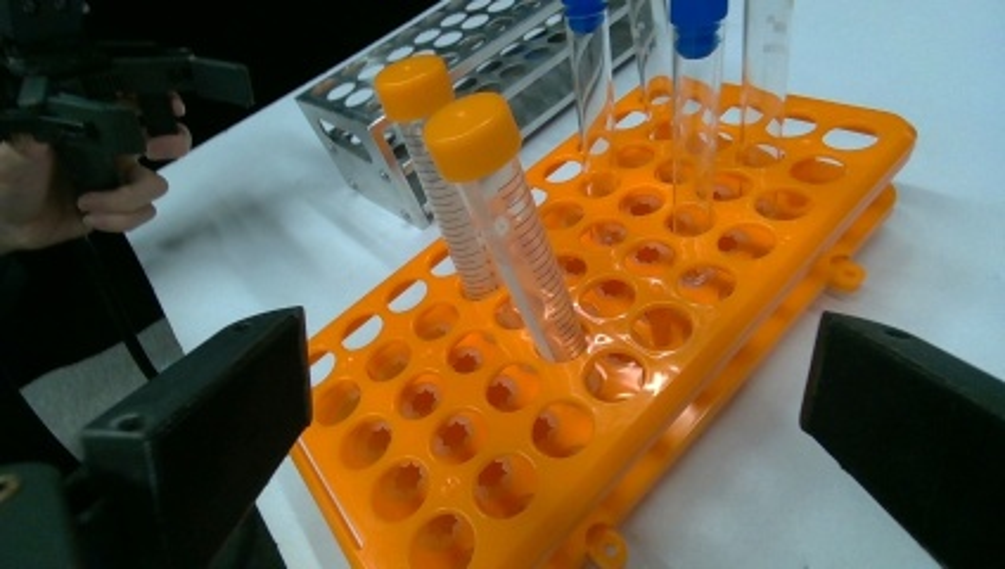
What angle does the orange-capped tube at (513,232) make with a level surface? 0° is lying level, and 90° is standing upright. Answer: 88°
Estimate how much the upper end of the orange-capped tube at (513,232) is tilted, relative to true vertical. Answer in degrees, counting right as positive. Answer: -2
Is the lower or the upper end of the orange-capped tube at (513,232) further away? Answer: Lower
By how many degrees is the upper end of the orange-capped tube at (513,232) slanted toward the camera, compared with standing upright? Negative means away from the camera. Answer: -1
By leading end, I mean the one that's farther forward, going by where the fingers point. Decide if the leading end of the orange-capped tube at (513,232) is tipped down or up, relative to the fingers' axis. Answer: Down
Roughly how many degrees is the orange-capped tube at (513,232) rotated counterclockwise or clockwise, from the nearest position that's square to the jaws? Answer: 21° counterclockwise
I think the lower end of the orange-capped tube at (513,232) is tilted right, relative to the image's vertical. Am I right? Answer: Yes
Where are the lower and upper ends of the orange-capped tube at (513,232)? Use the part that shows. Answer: (566,360) and (458,99)
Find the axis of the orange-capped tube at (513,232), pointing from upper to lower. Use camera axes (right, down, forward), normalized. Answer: [0.32, 0.67, 0.67]
